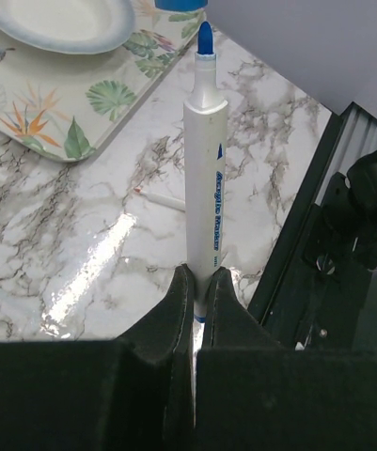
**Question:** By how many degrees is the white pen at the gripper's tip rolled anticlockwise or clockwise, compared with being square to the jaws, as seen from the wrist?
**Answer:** clockwise by 2°

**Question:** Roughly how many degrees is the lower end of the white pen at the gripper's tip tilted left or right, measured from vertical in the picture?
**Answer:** 0°

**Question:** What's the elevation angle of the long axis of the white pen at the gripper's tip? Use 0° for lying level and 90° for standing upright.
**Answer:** 60°

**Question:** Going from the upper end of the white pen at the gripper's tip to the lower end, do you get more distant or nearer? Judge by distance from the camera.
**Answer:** more distant

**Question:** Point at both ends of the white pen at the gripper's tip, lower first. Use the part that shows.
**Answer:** (x=204, y=317) and (x=205, y=22)

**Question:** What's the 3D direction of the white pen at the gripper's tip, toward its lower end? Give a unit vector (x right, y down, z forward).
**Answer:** x=0.02, y=0.77, z=0.64

